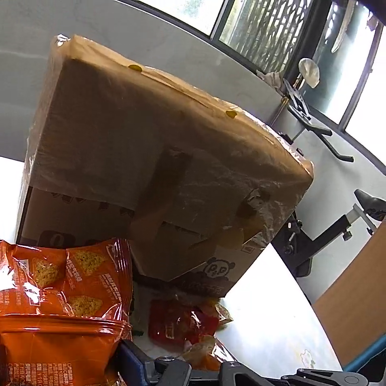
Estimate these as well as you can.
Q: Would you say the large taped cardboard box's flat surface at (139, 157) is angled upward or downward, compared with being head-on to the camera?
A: Downward.
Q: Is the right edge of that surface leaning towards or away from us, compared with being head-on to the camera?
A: Away from us.
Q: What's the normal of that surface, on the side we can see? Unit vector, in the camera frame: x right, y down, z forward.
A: [0.33, 0.53, -0.79]
